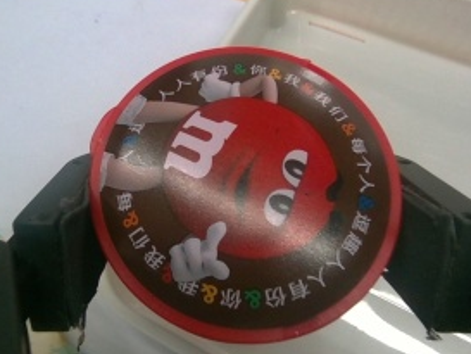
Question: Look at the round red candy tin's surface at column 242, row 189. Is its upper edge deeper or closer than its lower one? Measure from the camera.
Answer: Deeper

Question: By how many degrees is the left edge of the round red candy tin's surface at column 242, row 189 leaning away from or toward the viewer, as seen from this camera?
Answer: 4 degrees toward

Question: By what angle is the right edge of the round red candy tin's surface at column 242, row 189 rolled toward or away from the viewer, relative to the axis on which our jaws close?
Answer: 2 degrees toward

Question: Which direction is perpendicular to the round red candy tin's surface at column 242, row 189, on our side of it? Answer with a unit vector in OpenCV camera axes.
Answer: x=0.05, y=-0.27, z=-0.96

